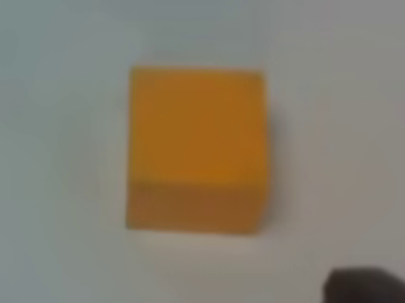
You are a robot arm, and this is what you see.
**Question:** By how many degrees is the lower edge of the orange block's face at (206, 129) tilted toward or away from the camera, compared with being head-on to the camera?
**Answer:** 28° toward the camera

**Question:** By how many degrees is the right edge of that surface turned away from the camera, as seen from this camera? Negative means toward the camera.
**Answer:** 7

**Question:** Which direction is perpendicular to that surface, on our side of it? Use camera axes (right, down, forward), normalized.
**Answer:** [0.10, -0.45, -0.89]

